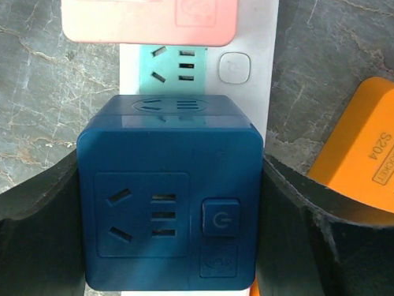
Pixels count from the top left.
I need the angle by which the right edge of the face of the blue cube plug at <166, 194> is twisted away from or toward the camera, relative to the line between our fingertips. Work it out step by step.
Normal (right, down, forward): x=0.08, y=0.29, z=-0.95
Line between the fingertips: x=1.00, y=0.00, z=0.06
Result: 1° away

